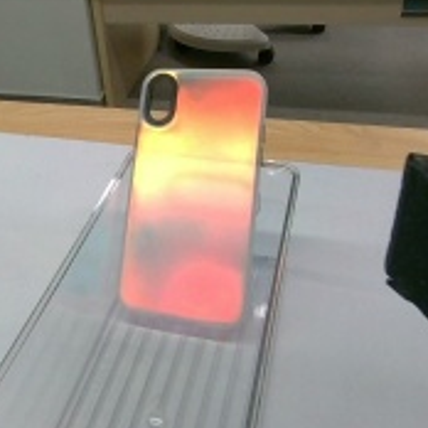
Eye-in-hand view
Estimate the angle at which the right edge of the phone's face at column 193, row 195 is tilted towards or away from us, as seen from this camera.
9° towards
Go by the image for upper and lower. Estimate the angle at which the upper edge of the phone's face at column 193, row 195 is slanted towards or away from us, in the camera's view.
2° away
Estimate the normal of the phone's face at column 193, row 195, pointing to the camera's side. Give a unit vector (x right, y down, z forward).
[-0.12, -0.01, -0.99]
